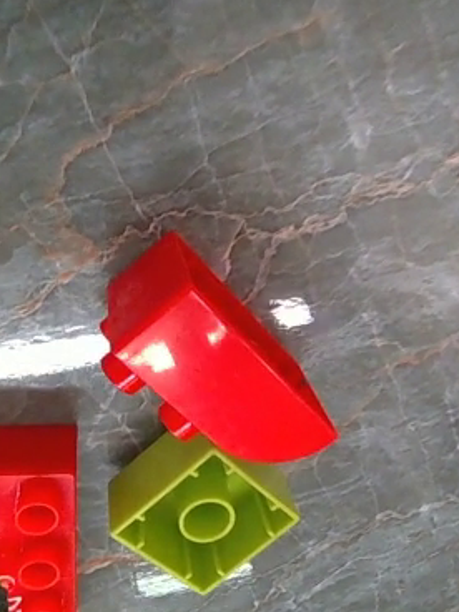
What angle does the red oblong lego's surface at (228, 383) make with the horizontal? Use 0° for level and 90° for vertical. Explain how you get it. Normal (right, down, forward): (0.15, 0.40, -0.90)
Up: (0.18, 0.40, -0.90)
Result: 2 deg
